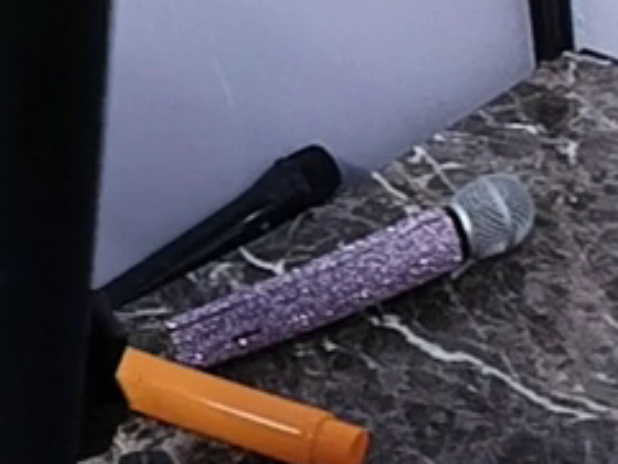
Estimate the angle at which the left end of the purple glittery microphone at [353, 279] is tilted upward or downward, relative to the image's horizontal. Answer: 23 deg downward
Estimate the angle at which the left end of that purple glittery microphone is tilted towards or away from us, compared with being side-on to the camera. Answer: 9 deg towards us
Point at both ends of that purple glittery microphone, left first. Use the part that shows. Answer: [171, 350] and [530, 198]
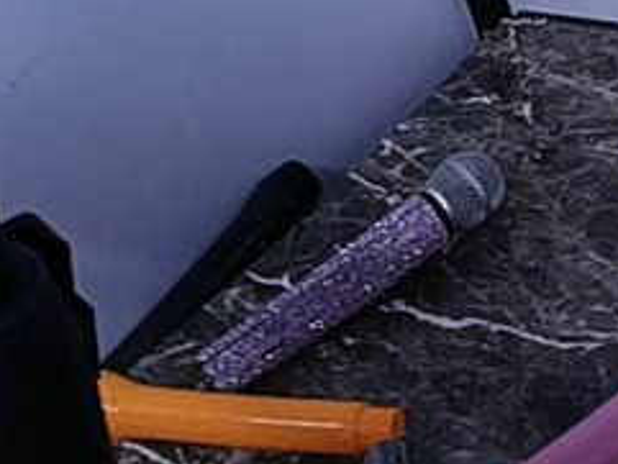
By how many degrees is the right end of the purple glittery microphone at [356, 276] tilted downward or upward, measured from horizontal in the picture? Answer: 37 deg upward
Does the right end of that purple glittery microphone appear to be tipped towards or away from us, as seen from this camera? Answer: away from us
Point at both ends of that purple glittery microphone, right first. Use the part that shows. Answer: [497, 165] and [210, 379]
